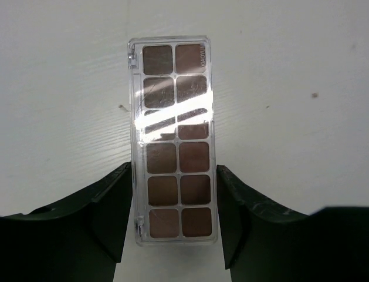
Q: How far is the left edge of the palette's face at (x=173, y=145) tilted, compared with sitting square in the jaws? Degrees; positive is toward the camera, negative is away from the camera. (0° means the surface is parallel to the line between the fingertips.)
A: -1
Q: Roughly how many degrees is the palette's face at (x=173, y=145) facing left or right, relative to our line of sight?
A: left by 4°
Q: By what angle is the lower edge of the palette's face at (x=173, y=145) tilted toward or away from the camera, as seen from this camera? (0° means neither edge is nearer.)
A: away by 2°
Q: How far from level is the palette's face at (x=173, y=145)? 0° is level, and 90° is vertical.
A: 7°
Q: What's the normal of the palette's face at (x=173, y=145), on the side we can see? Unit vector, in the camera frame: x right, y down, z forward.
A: x=-0.02, y=0.01, z=-1.00
